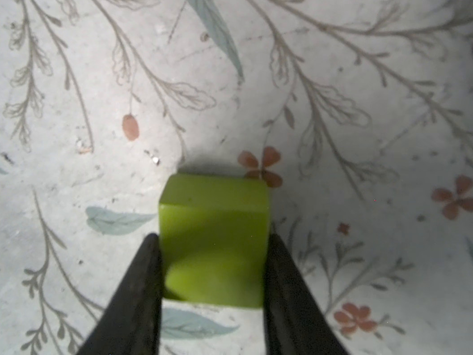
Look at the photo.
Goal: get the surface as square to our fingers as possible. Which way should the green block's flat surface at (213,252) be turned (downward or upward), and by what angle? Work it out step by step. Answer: Normal (right, down, forward): [-0.03, 0.49, -0.87]
Fingers: [-0.07, -0.69, 0.72]
Result: Turn it down by 14 degrees
